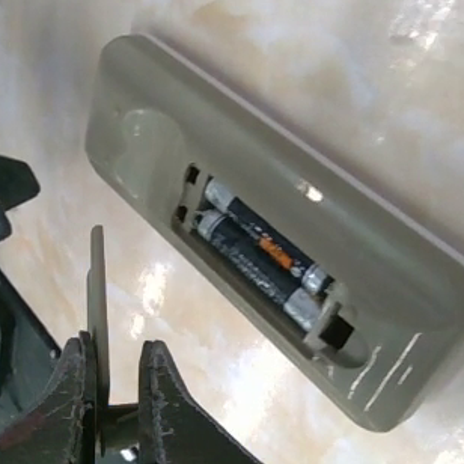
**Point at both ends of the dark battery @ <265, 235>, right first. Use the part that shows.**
<325, 289> and <207, 183>

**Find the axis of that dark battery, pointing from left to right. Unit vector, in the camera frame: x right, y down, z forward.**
(0.64, 0.60, -0.48)

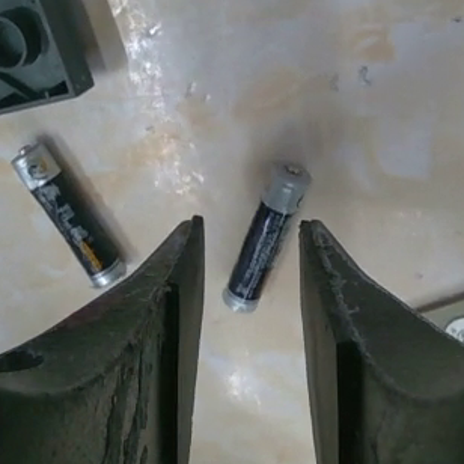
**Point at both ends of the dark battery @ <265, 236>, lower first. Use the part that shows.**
<236, 311> and <294, 164>

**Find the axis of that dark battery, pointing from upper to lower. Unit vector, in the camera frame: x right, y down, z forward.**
(-0.31, 0.84, 0.45)

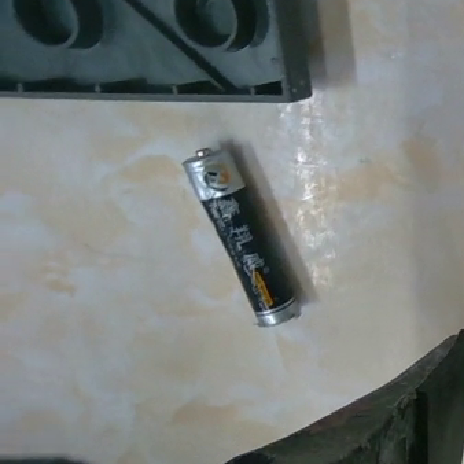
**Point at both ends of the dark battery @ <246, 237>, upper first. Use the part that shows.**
<204, 148> and <285, 321>

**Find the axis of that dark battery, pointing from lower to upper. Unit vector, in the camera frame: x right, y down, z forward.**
(-0.37, -0.91, -0.17)

